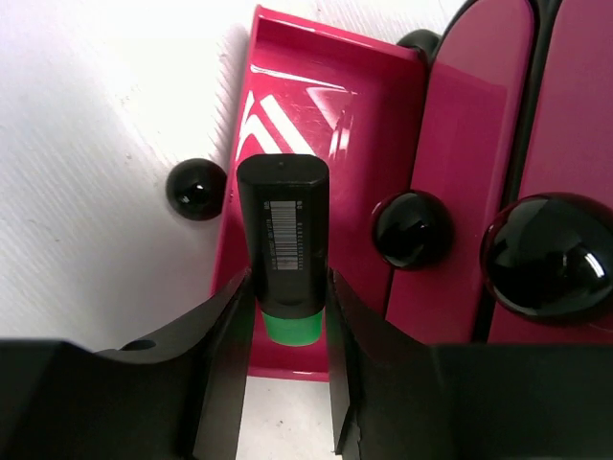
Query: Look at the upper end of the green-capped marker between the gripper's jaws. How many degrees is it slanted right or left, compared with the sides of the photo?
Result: Left by 3 degrees.
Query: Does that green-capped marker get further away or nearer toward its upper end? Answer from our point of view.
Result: Nearer.
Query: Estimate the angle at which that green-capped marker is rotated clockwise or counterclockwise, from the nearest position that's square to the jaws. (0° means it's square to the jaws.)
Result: 0 degrees.
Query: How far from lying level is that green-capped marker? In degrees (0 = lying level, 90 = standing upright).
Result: 35 degrees.
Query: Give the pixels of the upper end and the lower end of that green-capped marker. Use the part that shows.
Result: (282, 153) and (292, 346)
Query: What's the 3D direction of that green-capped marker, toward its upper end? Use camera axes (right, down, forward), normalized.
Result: x=0.00, y=-0.73, z=-0.69
